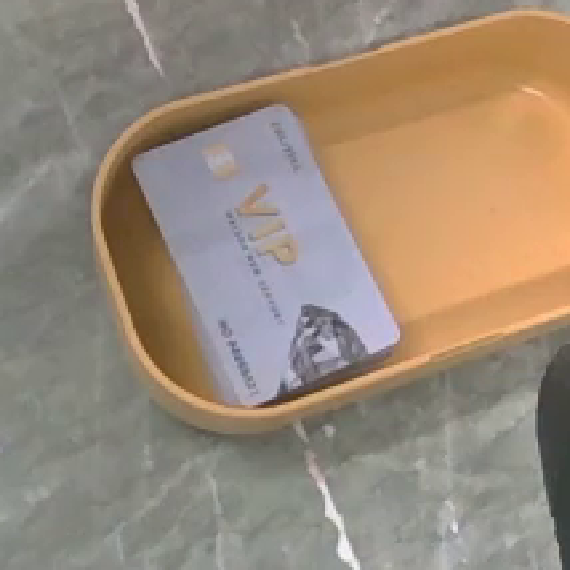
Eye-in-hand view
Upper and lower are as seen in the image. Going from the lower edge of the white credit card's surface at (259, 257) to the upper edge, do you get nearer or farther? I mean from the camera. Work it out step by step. Normal (right, down, forward): x=0.17, y=-0.28, z=-0.94
Result: farther
